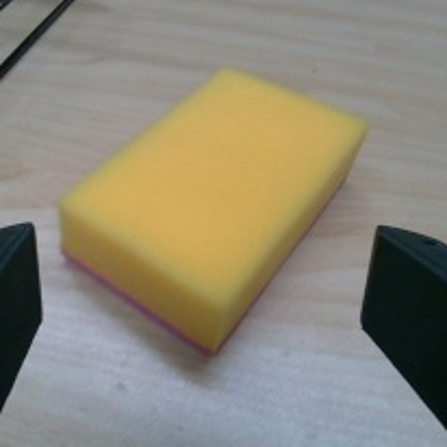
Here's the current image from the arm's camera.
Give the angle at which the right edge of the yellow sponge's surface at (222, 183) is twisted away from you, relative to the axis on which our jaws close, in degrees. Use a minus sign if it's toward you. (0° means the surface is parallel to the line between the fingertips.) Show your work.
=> Normal (right, down, forward): (0.12, -0.65, -0.75)
Line between the fingertips: (0.99, 0.01, 0.14)
Result: 1
